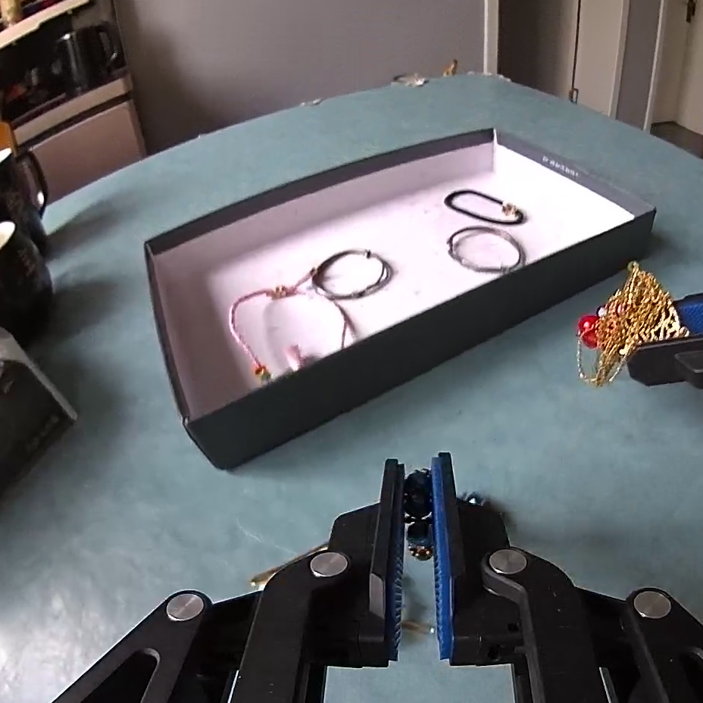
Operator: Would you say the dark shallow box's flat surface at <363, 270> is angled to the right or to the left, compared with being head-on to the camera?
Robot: Left
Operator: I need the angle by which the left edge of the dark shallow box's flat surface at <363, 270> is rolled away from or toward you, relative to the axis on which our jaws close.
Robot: 2 degrees away
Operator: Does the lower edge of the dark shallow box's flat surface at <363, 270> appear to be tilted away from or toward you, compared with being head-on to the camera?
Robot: Toward
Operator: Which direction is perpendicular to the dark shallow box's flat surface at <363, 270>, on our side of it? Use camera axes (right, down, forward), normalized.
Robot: [-0.14, -0.68, -0.72]
